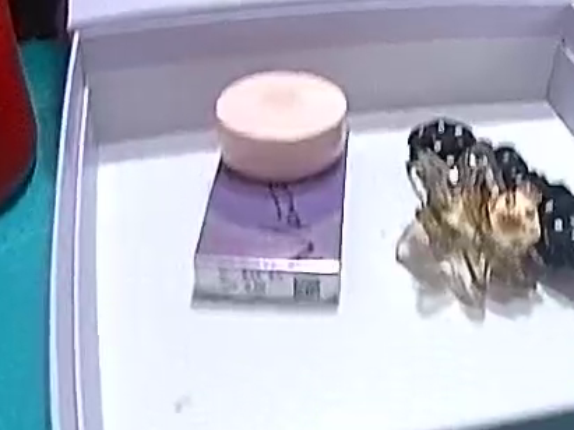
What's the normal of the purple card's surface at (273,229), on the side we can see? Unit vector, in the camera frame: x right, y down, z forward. (0.00, -0.76, -0.65)
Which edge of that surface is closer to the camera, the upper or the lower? lower
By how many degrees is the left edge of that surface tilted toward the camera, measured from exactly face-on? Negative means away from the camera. -1
